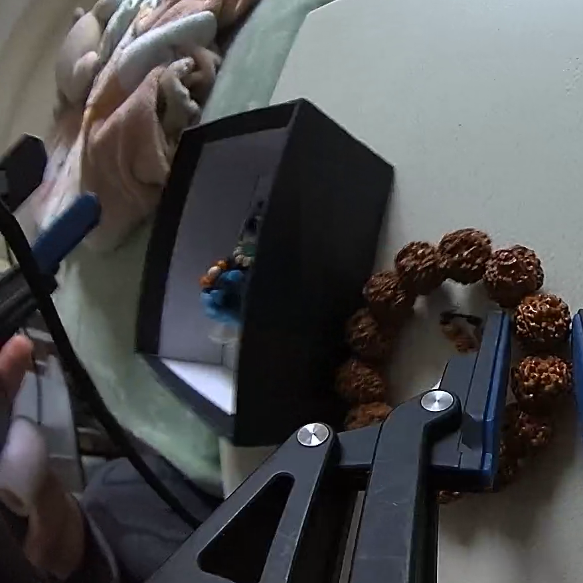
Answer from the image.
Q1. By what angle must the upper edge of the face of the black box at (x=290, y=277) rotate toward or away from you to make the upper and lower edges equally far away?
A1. Turn it 9 degrees away from me

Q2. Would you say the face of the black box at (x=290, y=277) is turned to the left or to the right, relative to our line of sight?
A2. Right

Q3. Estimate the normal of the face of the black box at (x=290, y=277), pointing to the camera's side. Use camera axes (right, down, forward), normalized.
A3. (0.62, 0.15, -0.77)

